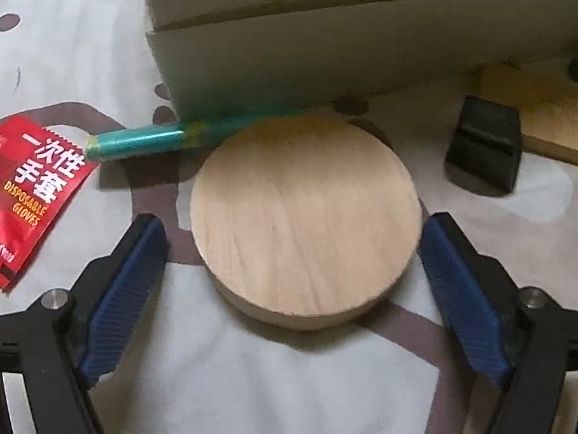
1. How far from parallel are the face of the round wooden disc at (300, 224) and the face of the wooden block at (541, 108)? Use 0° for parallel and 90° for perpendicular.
2 deg.
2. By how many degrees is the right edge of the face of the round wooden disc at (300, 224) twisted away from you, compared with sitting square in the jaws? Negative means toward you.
-2
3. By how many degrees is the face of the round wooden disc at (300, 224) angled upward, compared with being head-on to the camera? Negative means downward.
25
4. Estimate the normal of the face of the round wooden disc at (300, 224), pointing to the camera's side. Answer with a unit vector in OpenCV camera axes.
x=-0.02, y=-0.43, z=-0.90
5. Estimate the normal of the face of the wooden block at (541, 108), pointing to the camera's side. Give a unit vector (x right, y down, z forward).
x=-0.05, y=-0.44, z=-0.90
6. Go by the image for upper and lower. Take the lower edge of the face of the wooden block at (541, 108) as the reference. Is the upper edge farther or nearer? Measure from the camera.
Farther.
